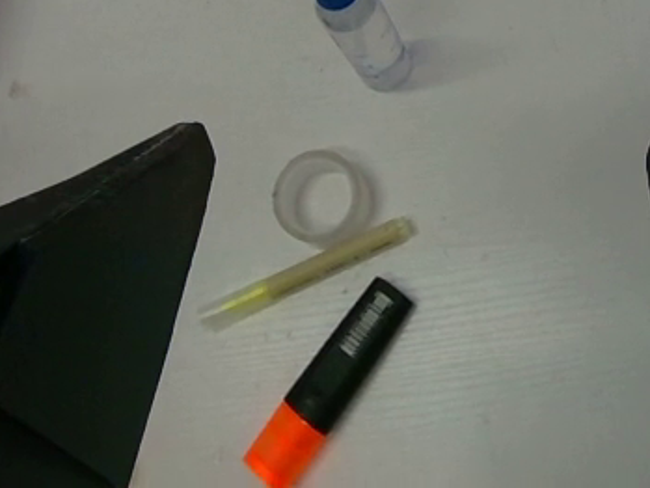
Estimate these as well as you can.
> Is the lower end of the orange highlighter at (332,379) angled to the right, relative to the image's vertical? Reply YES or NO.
NO
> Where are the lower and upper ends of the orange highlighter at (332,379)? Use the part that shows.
(262,481) and (395,287)
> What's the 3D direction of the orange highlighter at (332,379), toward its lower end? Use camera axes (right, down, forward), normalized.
x=-0.59, y=0.80, z=0.00
